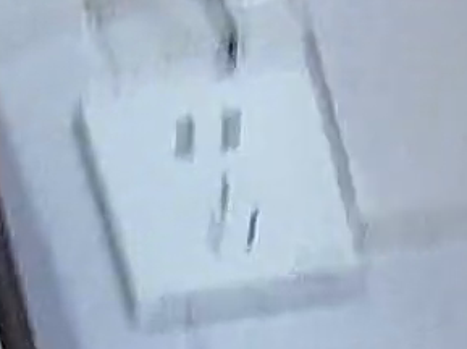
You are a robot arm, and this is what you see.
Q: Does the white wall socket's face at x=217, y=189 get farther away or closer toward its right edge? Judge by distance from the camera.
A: Closer.
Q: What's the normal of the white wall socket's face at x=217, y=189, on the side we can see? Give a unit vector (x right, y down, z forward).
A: x=-0.19, y=0.01, z=-0.98
